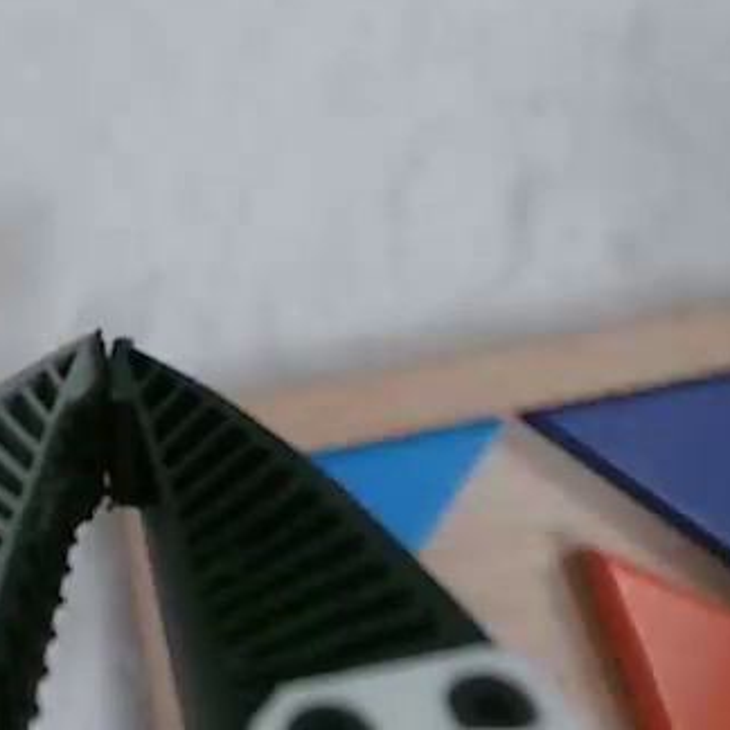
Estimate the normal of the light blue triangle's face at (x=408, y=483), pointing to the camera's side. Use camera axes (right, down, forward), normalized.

(0.22, 0.06, -0.97)

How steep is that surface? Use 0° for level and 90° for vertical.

1°

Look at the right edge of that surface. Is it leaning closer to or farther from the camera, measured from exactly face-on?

farther

